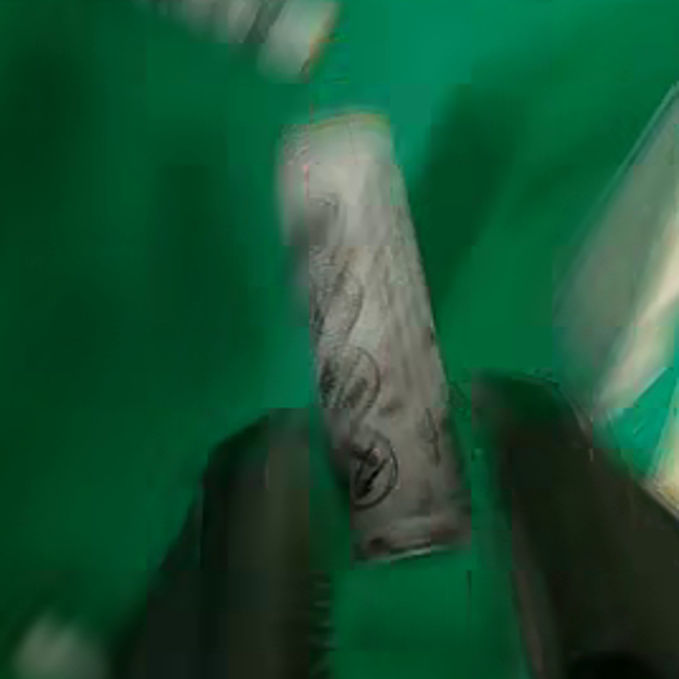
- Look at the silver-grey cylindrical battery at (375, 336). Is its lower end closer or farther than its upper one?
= Closer
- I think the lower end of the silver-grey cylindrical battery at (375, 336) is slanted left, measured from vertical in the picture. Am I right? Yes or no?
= No
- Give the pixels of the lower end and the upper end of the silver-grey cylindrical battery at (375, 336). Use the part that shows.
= (422, 552) and (327, 119)
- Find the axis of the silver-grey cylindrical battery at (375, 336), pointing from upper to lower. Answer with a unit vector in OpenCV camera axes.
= [0.18, 0.88, -0.44]
